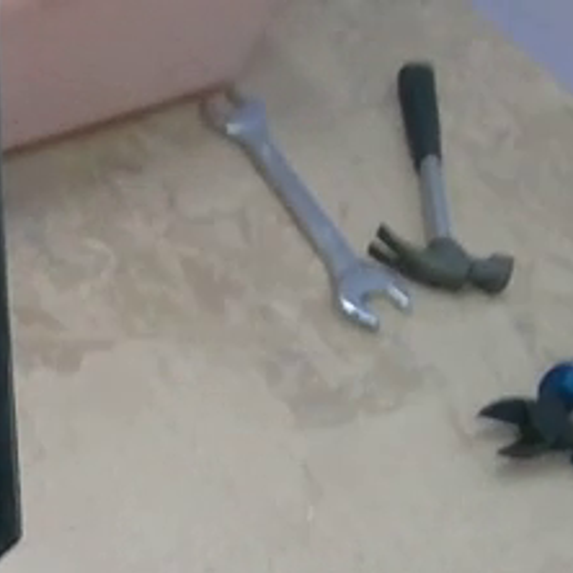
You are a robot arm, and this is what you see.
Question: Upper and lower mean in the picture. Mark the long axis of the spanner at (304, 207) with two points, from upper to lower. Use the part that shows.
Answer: (220, 88) and (386, 323)

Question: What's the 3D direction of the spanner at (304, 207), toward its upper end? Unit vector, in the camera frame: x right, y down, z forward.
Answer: x=-0.47, y=-0.69, z=0.55

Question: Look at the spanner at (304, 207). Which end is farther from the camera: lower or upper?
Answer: The upper end.

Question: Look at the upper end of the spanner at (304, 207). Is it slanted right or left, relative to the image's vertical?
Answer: Left.

